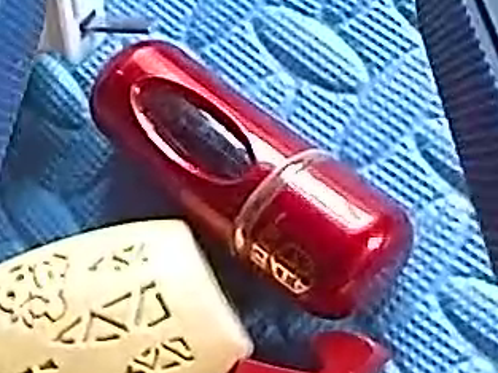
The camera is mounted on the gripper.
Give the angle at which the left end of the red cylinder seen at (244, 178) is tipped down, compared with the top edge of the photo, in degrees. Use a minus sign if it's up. -39
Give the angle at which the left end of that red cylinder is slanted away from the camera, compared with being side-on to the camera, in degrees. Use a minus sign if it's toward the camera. 27
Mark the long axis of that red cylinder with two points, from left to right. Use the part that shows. (108, 61) and (385, 287)
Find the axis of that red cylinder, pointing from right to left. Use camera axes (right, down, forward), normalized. x=-0.68, y=-0.59, z=0.43
